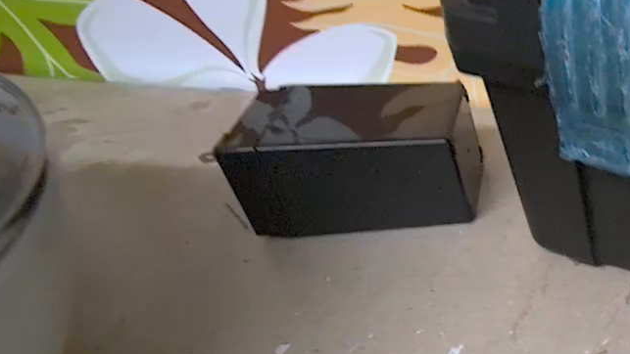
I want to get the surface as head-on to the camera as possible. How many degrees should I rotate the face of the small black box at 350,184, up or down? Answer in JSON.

{"turn": "up", "degrees": 30}

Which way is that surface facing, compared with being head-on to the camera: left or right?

left

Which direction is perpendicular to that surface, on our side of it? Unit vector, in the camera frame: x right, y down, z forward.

x=-0.25, y=0.49, z=-0.83

